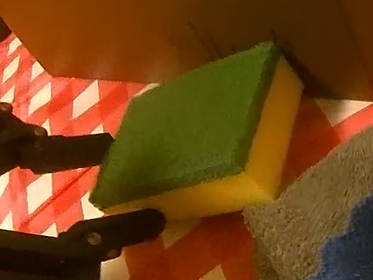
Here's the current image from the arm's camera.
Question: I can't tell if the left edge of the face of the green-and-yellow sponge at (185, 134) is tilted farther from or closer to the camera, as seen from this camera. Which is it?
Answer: farther from the camera

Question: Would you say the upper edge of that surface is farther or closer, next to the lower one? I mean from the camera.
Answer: farther

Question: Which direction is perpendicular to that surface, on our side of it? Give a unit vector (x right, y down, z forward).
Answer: (-0.65, -0.53, -0.54)

